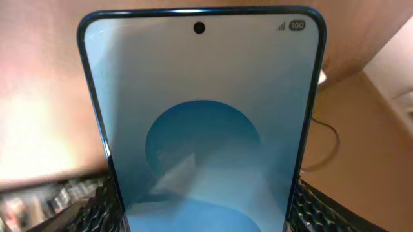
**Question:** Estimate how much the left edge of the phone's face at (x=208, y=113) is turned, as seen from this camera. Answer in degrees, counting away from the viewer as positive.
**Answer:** 0

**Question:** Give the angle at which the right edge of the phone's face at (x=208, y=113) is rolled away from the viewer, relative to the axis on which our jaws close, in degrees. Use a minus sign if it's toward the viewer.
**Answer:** 0

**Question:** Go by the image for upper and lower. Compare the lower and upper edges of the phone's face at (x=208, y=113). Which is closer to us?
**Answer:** the upper edge

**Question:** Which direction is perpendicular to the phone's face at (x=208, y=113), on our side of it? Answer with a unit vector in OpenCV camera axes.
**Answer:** [0.00, 0.37, -0.93]

